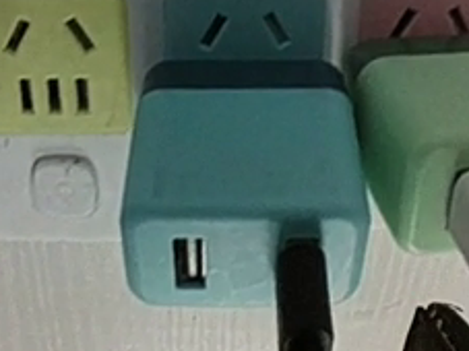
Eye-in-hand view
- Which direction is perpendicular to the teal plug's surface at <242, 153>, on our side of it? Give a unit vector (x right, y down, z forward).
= x=0.00, y=-0.72, z=-0.69
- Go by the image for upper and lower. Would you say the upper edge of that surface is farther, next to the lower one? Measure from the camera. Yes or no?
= Yes
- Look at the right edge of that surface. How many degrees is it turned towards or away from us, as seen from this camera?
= 0 degrees
